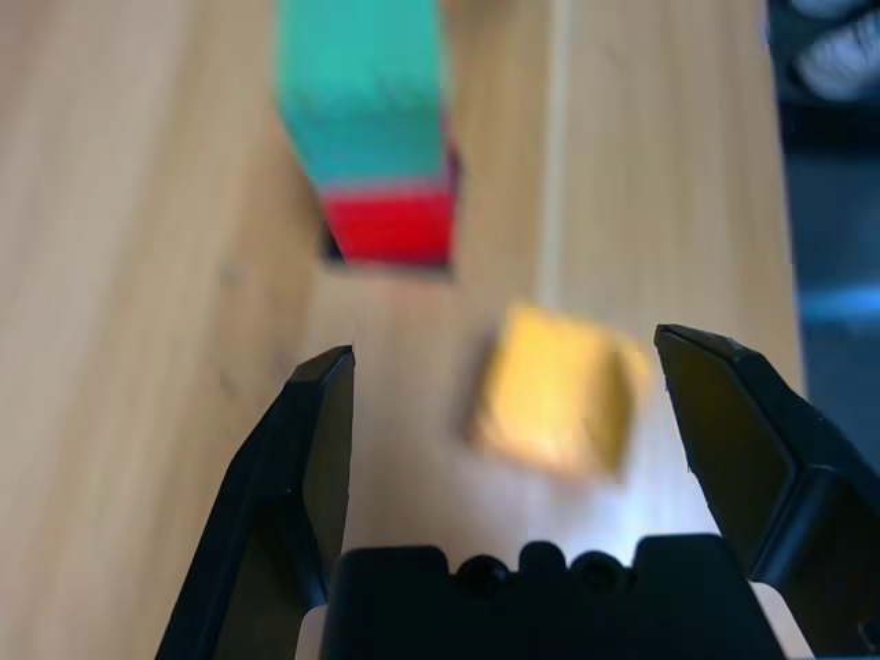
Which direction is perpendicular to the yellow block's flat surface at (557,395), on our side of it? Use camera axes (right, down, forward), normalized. (-0.02, -0.27, -0.96)
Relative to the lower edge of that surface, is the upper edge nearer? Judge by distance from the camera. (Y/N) N
